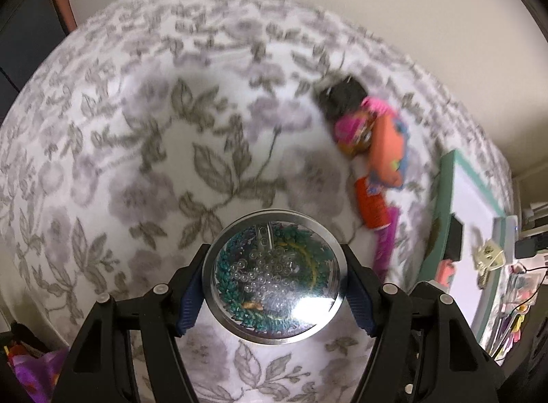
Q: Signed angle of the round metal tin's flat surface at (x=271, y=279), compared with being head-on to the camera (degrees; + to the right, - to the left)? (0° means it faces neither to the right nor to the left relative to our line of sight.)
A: 1
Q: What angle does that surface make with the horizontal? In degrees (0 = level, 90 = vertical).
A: 7°.
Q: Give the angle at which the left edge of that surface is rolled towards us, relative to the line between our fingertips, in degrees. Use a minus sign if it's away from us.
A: 1
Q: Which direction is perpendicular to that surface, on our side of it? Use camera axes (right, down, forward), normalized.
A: x=0.03, y=-0.17, z=-0.99
